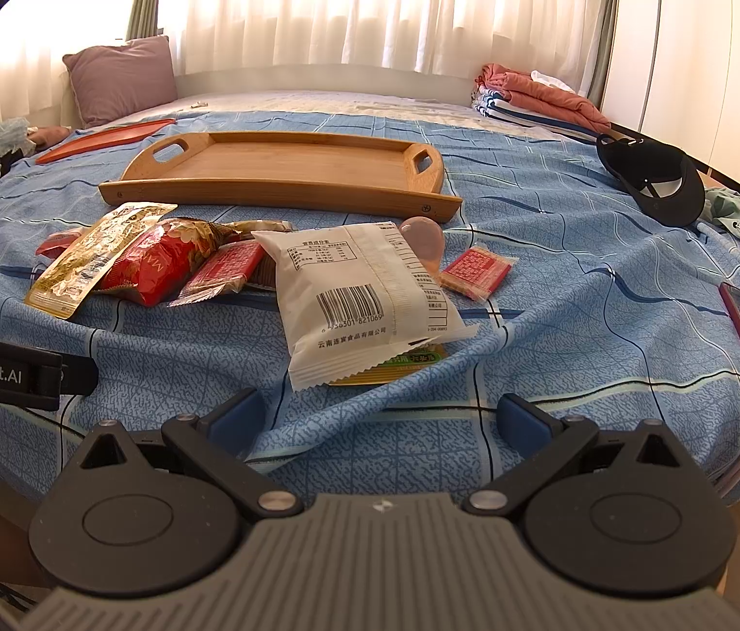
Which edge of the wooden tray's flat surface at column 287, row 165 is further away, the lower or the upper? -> the upper edge
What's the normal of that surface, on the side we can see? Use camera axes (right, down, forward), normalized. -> x=0.09, y=-0.78, z=-0.62
